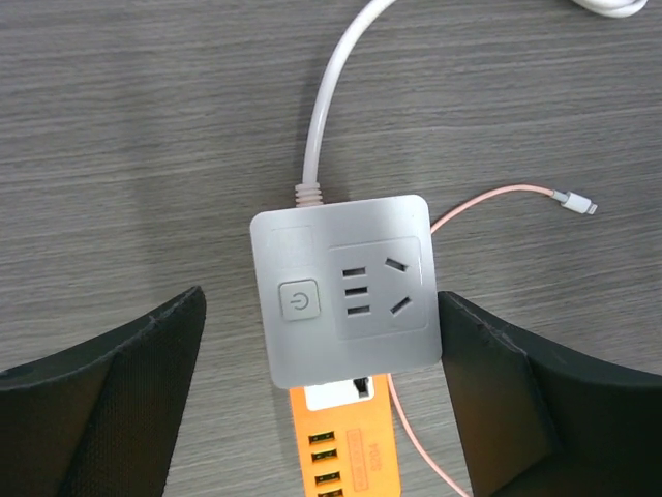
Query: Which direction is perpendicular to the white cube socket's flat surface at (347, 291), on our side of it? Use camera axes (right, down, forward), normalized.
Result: x=0.11, y=0.05, z=-0.99
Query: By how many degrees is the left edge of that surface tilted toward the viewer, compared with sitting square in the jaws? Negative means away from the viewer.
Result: 6
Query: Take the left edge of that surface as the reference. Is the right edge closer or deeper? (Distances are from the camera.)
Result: Deeper
